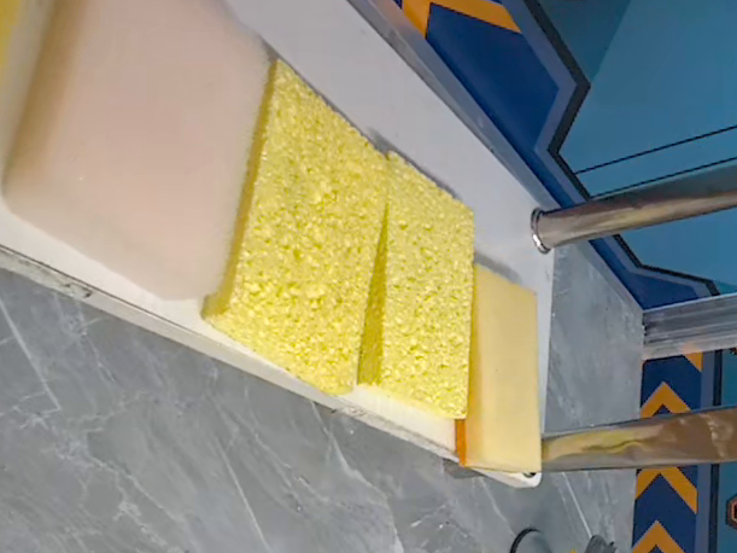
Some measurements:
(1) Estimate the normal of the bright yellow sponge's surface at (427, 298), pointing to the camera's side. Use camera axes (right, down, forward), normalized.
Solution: (0.74, -0.18, -0.64)
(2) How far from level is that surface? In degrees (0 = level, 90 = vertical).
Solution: 0 degrees.
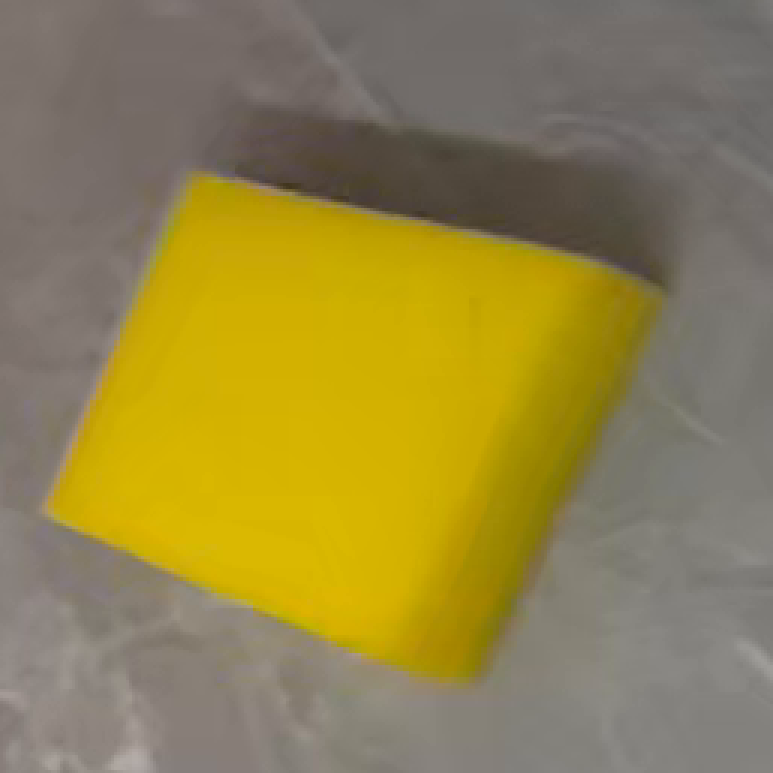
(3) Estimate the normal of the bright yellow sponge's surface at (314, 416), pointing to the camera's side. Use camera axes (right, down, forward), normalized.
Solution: (-0.48, -0.23, -0.85)
